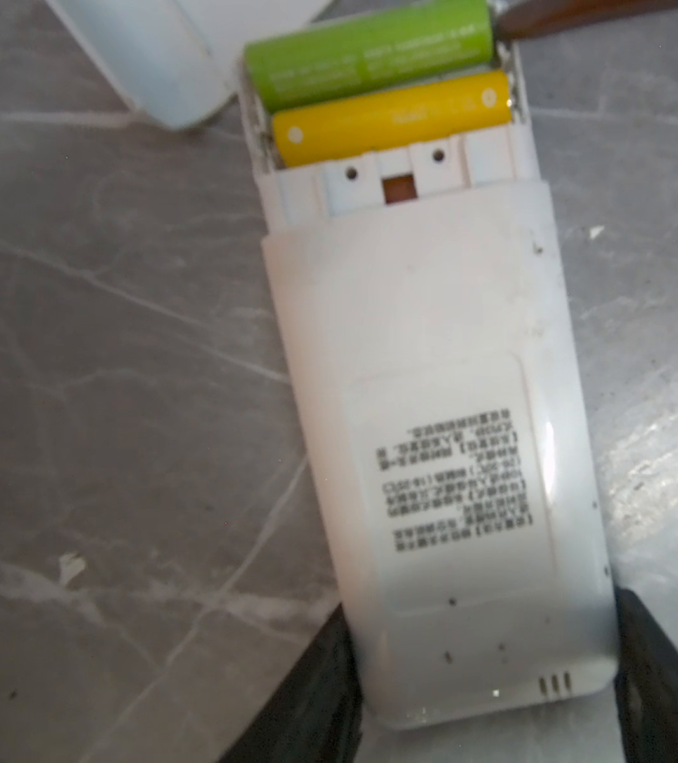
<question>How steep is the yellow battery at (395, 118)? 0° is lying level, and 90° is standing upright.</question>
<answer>2°.</answer>
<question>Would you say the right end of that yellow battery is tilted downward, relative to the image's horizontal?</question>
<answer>Nope.</answer>
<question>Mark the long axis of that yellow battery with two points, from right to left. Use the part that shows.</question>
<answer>(509, 94) and (276, 144)</answer>
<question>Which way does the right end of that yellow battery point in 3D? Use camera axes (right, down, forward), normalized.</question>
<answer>(0.93, -0.20, -0.31)</answer>
